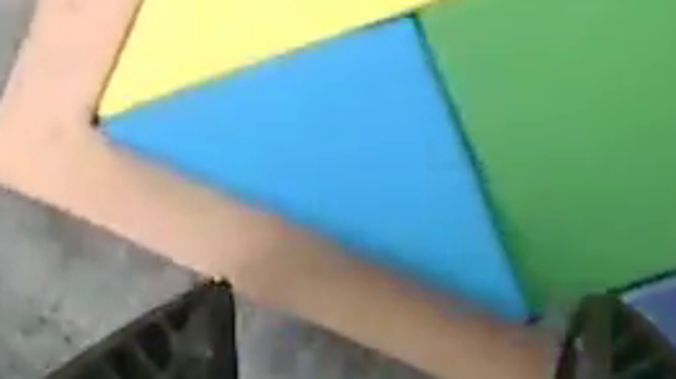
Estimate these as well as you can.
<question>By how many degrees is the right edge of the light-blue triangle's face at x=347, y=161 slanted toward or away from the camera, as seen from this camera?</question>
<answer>away from the camera by 1 degree</answer>
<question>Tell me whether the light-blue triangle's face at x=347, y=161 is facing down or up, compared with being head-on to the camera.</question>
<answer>down</answer>
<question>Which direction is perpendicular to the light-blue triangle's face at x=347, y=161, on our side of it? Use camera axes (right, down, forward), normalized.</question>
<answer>(0.02, 0.23, -0.97)</answer>
